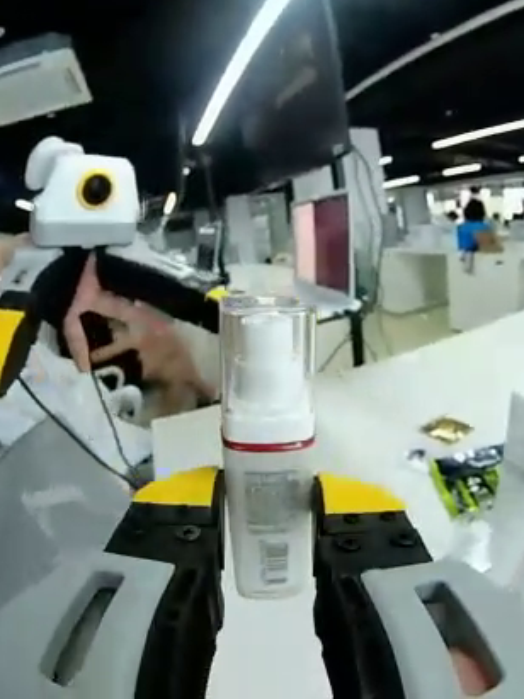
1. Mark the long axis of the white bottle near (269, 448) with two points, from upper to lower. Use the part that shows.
(267, 296) and (270, 597)
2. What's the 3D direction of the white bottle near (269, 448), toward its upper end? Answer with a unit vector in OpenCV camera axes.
x=-0.01, y=-0.97, z=-0.23
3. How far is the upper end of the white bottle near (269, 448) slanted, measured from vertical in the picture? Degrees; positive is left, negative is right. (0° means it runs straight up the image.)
1
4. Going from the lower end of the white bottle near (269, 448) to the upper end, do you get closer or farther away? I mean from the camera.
closer
